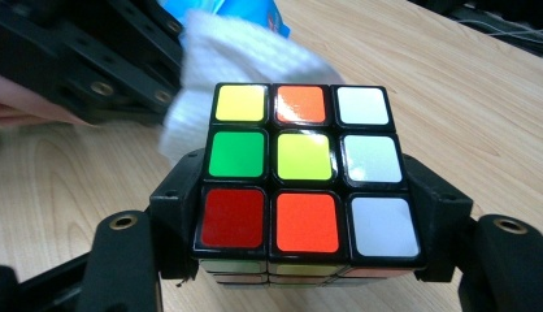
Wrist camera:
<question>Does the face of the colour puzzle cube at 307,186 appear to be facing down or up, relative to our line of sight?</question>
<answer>Up.</answer>
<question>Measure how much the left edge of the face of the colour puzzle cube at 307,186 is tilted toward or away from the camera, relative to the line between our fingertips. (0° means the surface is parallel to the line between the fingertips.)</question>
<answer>1 degree away.</answer>
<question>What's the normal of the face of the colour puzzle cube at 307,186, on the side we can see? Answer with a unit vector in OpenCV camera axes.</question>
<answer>(0.01, -0.47, -0.88)</answer>
